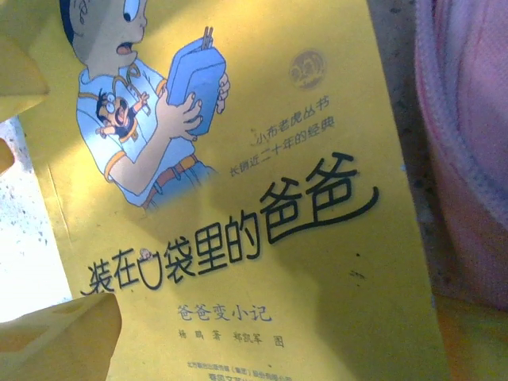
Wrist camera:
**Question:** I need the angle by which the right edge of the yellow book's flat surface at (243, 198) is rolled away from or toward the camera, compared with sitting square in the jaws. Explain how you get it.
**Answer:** Normal (right, down, forward): (-0.46, 0.12, -0.88)
Line between the fingertips: (1.00, -0.01, -0.01)
Result: 27 deg toward

